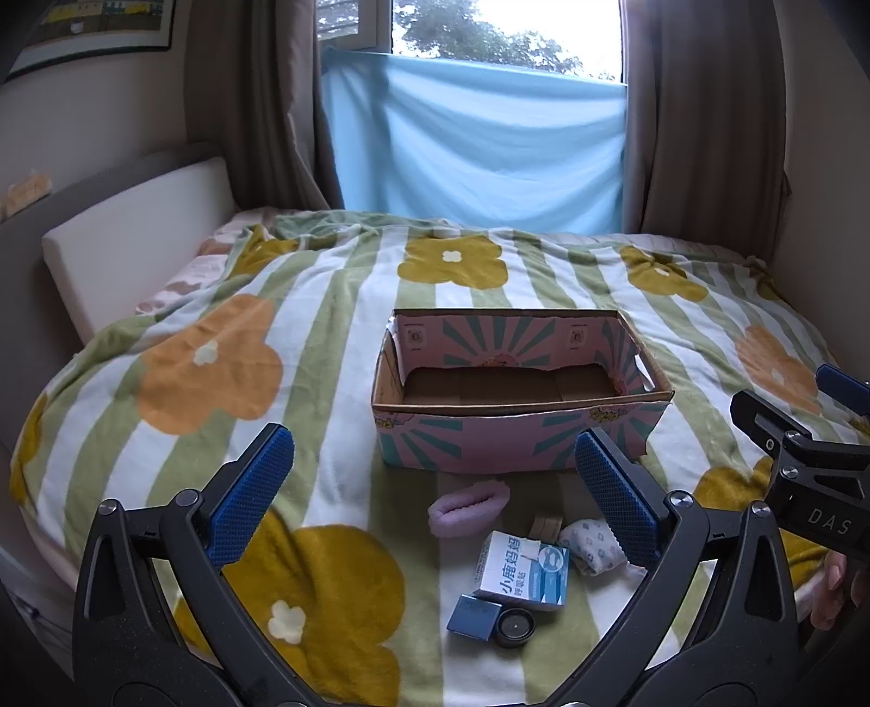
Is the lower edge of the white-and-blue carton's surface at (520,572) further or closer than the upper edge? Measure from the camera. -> Closer
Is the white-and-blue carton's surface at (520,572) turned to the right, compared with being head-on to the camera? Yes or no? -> Yes
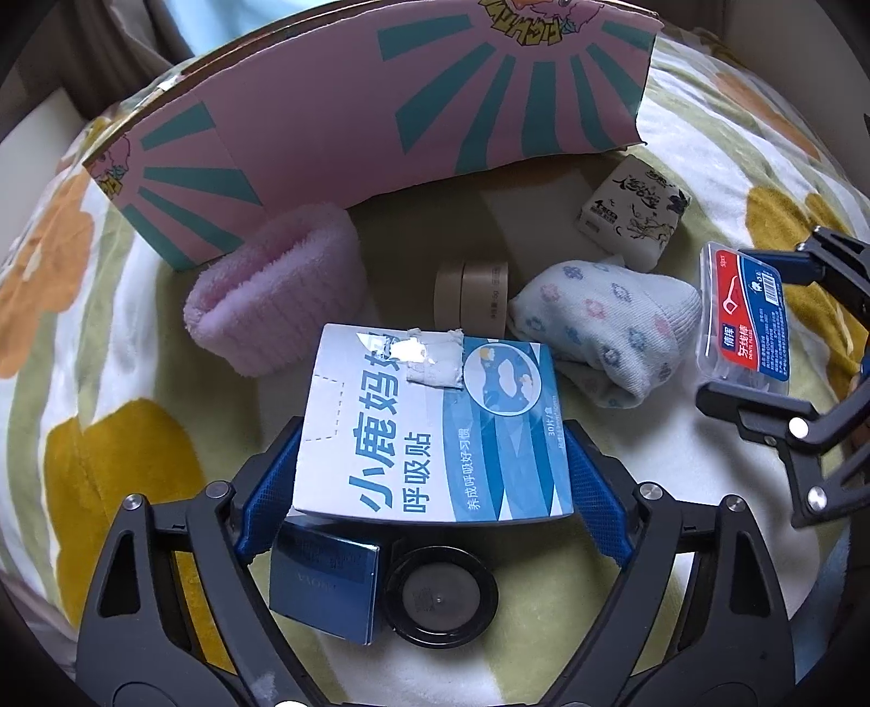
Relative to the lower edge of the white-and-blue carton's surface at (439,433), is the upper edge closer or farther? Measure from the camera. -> Farther
